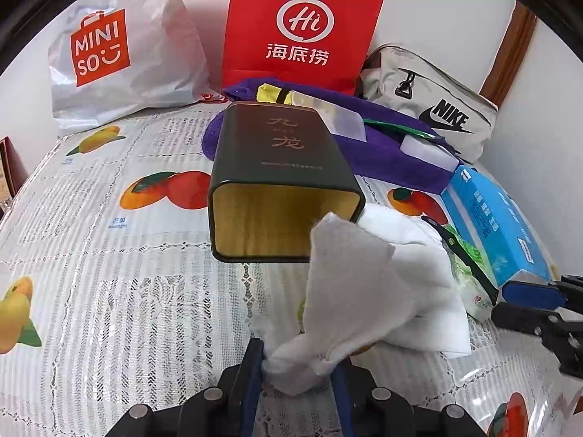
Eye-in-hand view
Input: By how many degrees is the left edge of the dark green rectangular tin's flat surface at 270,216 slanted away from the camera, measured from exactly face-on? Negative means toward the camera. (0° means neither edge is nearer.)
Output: -6
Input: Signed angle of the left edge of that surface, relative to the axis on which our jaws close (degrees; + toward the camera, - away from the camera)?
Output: 8
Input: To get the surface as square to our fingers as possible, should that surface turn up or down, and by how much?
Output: Turn it up by 45 degrees.
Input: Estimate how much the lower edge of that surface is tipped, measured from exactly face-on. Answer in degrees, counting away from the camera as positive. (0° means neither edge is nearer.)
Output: 45
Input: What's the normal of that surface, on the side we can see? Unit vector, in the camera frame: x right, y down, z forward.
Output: (0.12, 0.71, -0.70)
